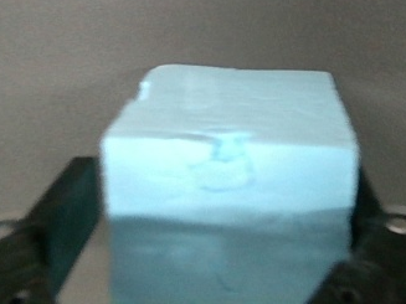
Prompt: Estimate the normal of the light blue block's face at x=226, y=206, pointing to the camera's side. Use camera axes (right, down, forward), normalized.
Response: x=-0.09, y=0.44, z=-0.89

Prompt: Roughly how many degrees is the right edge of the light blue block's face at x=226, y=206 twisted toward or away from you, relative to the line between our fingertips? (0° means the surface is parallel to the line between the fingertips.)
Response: 0°.

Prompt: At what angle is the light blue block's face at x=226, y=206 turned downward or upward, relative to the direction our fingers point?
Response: Downward by 5°.

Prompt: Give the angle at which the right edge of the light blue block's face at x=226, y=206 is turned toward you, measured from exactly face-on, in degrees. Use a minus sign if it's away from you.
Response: 3

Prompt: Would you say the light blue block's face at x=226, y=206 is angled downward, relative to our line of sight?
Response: Yes.

